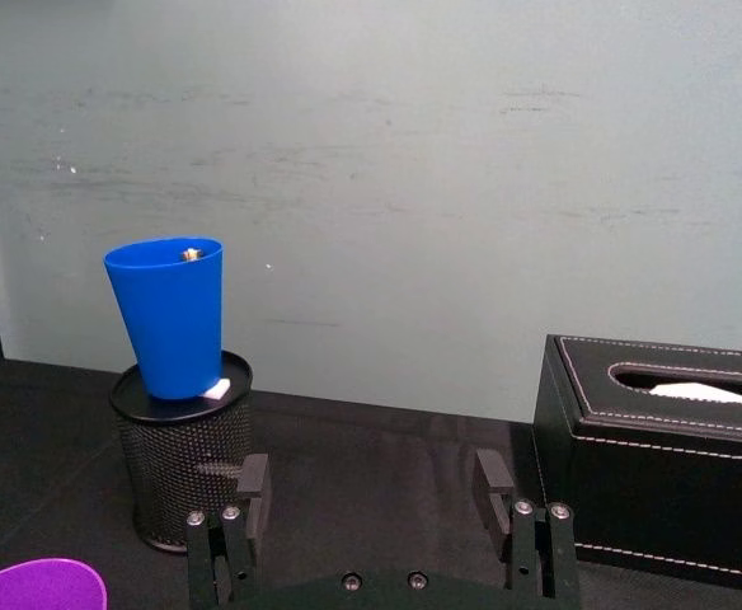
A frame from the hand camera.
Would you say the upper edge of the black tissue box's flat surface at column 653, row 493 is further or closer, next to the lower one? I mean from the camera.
Closer
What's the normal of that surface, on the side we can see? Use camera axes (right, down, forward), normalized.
x=-0.17, y=0.32, z=-0.93
